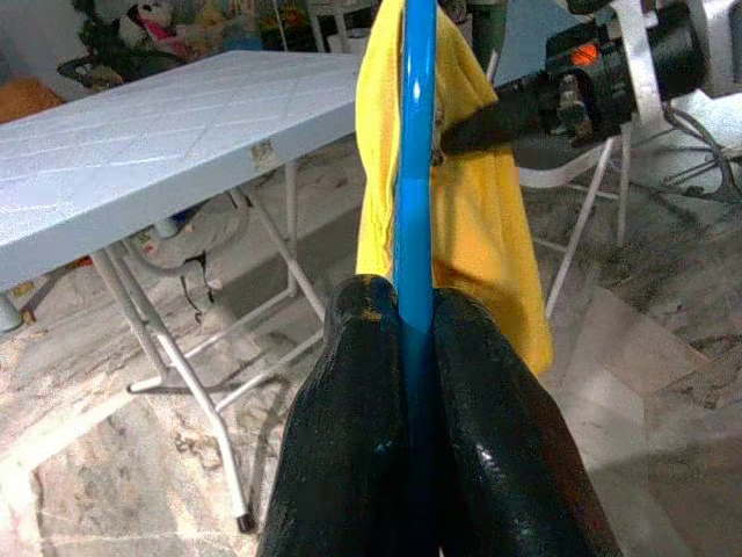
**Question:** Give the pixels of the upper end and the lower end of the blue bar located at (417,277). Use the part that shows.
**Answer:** (412,0) and (422,555)

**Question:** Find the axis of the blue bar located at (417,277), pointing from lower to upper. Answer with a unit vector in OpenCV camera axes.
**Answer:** x=0.03, y=-0.91, z=0.42

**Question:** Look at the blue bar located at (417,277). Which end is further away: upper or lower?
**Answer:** Upper

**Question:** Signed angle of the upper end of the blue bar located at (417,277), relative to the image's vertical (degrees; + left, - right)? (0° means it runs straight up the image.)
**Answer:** 1

